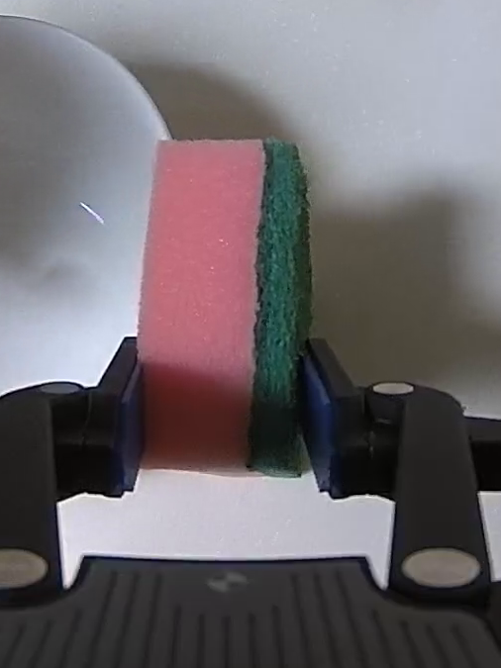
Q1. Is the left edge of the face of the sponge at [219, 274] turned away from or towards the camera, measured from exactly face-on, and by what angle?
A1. away by 3°

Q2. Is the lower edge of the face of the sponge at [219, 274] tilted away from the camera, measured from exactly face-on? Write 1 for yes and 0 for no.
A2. 0

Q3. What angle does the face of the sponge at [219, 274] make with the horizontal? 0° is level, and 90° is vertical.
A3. 4°

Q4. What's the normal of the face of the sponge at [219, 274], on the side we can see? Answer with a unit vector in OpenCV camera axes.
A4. [-0.01, -0.23, -0.97]

